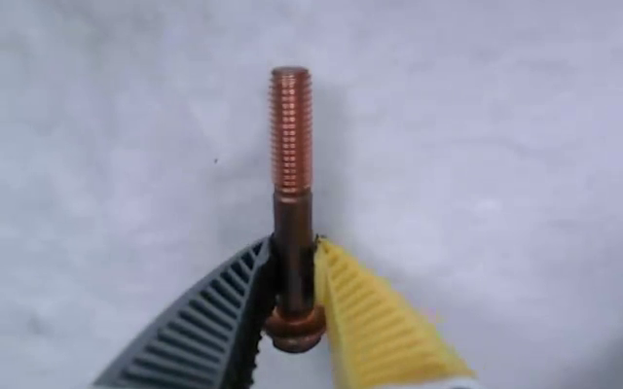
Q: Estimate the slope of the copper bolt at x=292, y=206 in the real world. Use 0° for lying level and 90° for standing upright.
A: 1°
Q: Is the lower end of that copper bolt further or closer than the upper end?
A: further
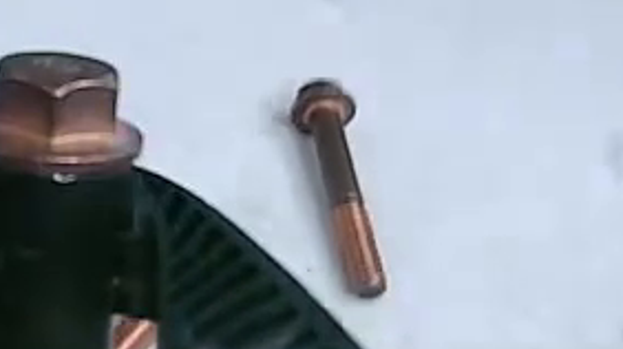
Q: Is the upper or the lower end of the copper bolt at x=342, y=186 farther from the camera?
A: upper
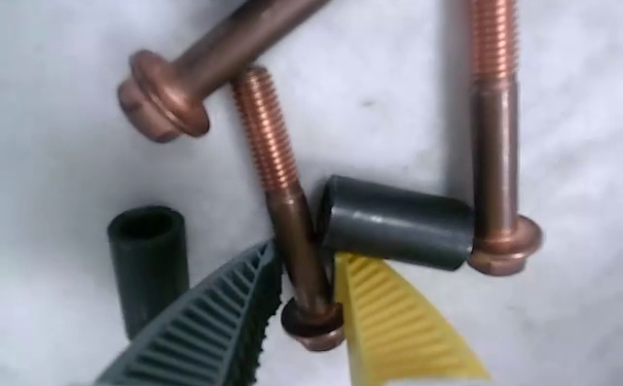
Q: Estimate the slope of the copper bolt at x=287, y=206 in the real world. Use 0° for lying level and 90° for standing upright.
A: 4°
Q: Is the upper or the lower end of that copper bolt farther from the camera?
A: lower
